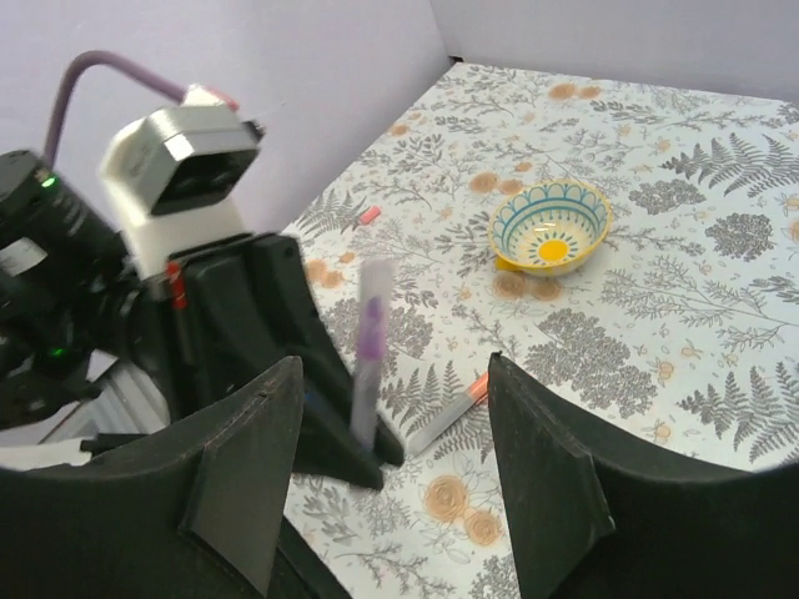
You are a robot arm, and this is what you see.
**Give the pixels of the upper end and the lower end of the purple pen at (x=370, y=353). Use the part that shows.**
(x=379, y=260) and (x=361, y=449)

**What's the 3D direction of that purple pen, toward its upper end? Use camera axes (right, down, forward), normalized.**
(0.11, -0.90, -0.43)

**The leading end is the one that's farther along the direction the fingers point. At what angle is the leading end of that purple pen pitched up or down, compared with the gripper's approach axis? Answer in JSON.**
{"direction": "up", "degrees": 66}

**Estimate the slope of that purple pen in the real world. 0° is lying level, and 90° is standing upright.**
53°.

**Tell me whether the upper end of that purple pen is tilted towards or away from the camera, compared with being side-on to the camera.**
Towards.

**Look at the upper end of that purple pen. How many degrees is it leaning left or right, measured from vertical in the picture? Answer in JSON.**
{"direction": "right", "degrees": 5}

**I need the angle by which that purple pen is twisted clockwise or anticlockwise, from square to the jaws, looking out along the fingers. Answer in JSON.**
{"direction": "clockwise", "degrees": 7}

